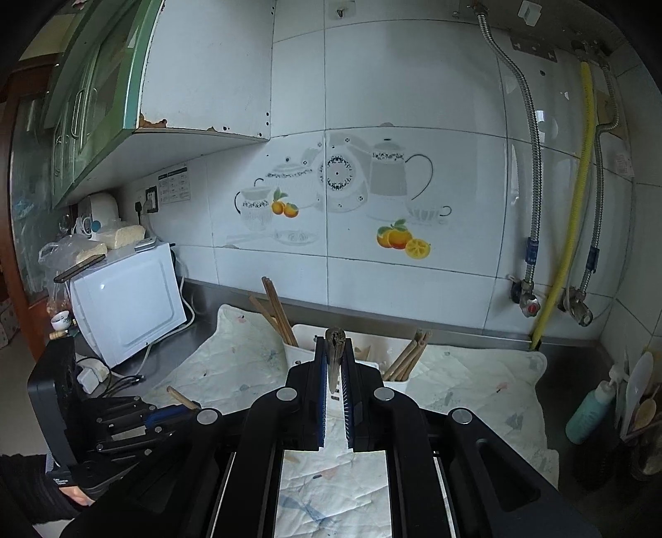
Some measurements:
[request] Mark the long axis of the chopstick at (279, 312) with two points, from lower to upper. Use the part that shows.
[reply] (294, 348) and (264, 276)
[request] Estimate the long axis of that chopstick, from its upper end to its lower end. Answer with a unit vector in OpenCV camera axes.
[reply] [0.27, 0.91, 0.30]
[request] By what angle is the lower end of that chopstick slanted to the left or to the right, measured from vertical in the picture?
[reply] Right by 22°
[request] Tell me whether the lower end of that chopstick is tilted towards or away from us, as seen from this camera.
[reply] Away
